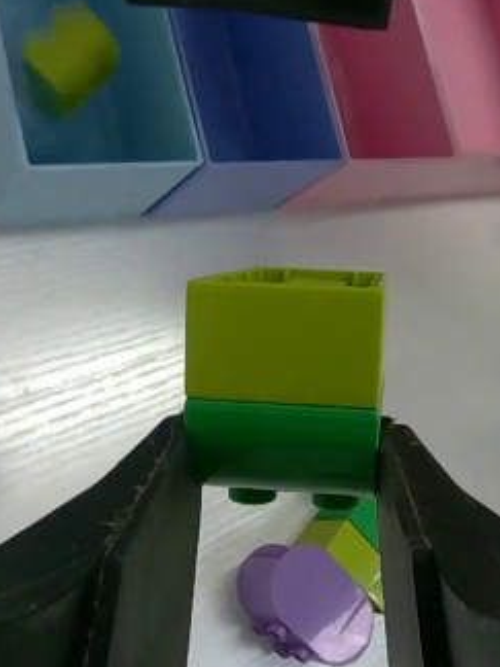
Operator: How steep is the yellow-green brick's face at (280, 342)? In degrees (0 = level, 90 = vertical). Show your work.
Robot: Normal (right, down, forward): x=-0.18, y=0.13, z=-0.98
Up: x=0.47, y=-0.20, z=-0.86
Result: 43 degrees
